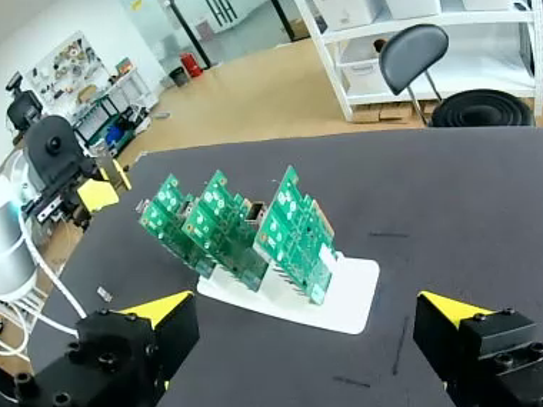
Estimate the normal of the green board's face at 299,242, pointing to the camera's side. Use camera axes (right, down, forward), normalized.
(0.80, 0.01, -0.60)

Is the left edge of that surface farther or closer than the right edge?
closer

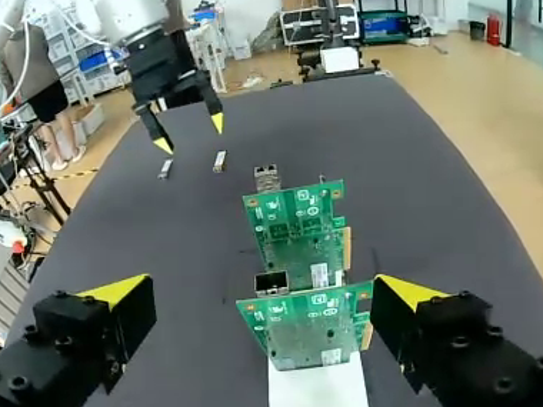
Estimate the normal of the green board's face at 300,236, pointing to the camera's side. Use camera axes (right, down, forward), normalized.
(0.03, 0.66, -0.75)

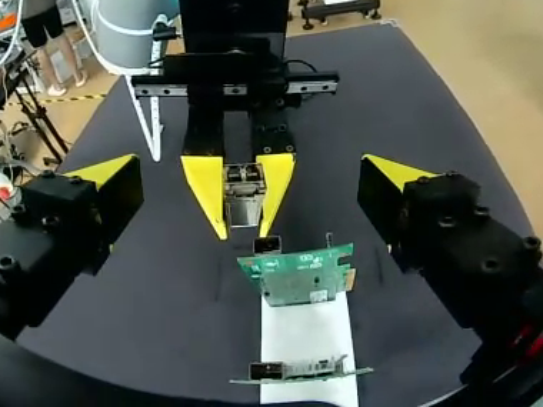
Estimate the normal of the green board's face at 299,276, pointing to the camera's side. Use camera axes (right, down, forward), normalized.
(0.03, 0.82, -0.57)

